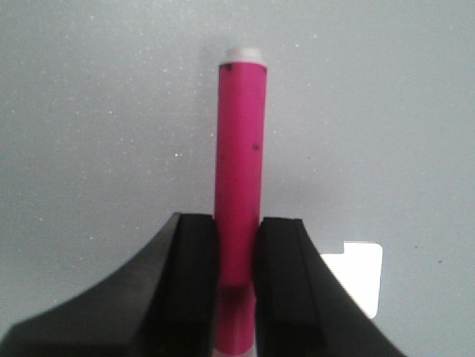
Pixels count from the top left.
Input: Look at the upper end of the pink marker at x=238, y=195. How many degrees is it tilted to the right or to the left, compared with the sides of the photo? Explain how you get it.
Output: Ends: upper x=242, y=48; lower x=233, y=355
Result: 2° to the right
